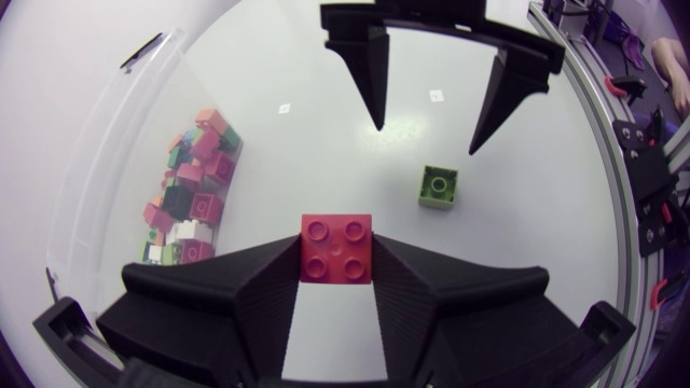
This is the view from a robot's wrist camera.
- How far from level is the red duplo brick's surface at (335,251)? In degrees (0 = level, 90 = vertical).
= 16°
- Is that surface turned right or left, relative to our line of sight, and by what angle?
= 3° left
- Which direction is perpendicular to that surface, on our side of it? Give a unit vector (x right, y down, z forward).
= (-0.02, -0.19, -0.98)
